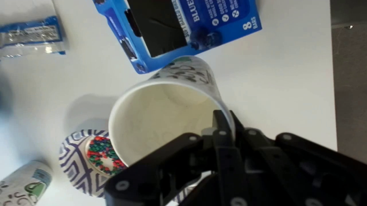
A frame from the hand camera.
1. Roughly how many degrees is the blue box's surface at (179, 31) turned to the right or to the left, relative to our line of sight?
7 degrees left.
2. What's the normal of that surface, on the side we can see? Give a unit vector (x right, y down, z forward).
(-0.10, 0.44, -0.89)
